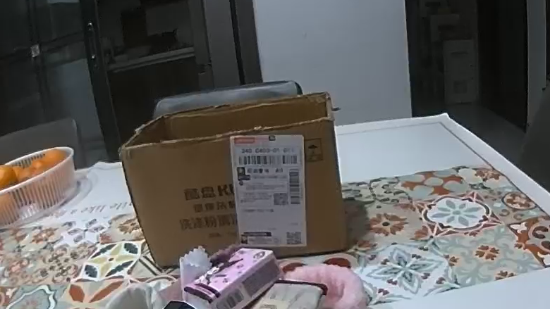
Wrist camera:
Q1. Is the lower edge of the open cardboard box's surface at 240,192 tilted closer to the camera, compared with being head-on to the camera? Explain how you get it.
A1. Normal (right, down, forward): [-0.09, 0.34, -0.93]
Result: nope

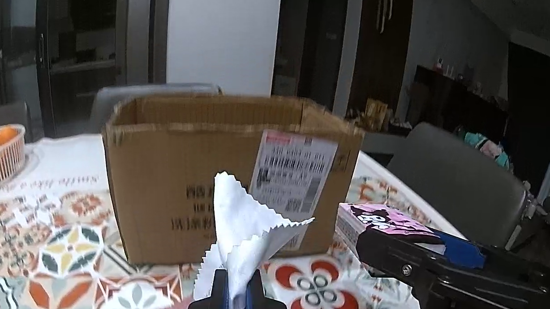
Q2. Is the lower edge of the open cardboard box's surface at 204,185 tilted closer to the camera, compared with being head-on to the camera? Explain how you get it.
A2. Normal (right, down, forward): [0.29, 0.41, -0.87]
Result: nope

